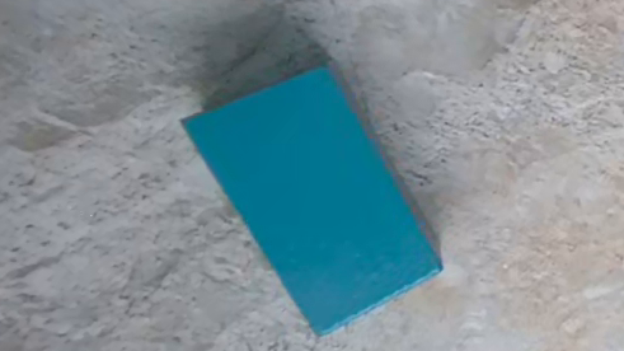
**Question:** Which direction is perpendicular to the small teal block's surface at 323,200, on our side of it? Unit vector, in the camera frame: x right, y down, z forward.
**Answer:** (-0.07, 0.15, -0.99)

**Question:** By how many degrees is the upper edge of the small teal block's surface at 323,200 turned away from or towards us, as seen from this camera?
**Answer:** Towards by 10 degrees

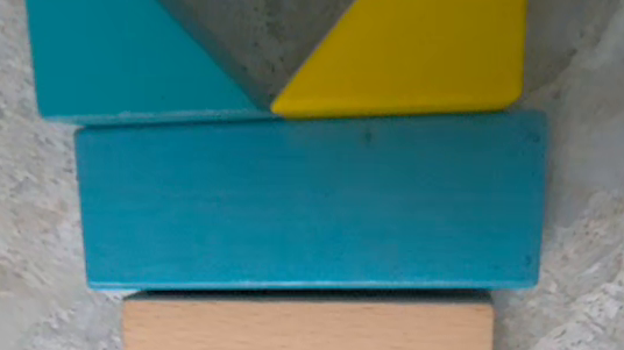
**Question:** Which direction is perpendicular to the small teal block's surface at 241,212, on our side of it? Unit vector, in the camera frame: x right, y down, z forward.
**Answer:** (-0.13, 0.07, -0.99)

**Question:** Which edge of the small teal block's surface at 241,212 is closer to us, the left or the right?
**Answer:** Right

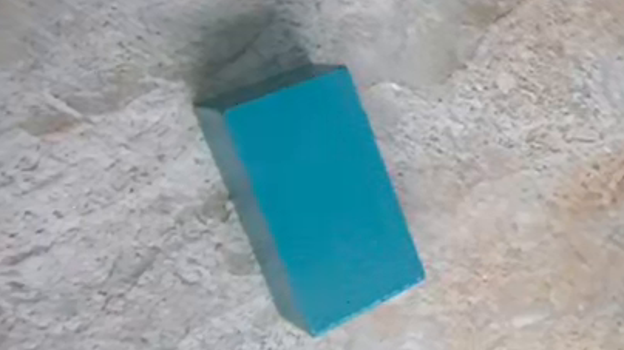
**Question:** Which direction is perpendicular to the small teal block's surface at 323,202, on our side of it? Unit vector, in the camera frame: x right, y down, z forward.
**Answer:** (0.24, 0.11, -0.96)

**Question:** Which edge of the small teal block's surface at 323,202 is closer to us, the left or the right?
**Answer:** Left

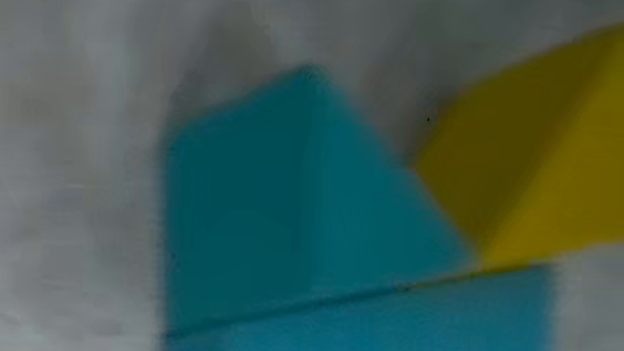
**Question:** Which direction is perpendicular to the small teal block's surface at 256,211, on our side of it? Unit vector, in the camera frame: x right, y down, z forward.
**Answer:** (-0.57, -0.04, -0.82)

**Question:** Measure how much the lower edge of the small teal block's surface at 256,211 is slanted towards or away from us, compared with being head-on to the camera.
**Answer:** Towards by 2 degrees

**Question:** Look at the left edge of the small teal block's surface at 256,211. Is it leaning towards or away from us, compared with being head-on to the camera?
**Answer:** Away

